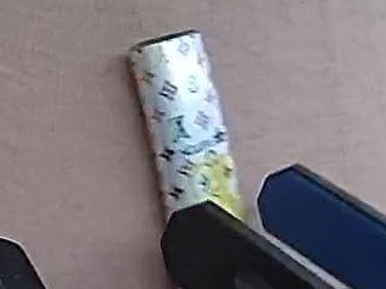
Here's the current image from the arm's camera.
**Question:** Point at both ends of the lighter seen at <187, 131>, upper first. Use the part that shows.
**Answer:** <161, 34> and <209, 228>

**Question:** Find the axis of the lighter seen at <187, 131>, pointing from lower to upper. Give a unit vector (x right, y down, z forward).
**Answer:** [-0.28, -0.96, -0.04]

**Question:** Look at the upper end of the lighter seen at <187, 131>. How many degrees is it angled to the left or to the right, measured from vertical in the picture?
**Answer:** Left by 14 deg

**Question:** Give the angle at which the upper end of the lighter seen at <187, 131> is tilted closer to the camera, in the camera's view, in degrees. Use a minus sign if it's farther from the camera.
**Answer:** 1

